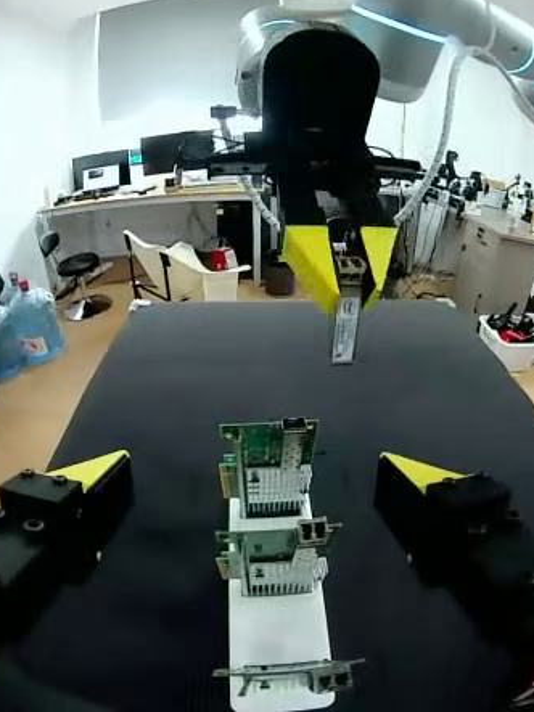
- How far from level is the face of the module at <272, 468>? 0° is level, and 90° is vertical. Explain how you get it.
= Normal (right, down, forward): [0.05, 0.57, -0.82]
Up: [0.00, -0.80, -0.60]
Result: 88°
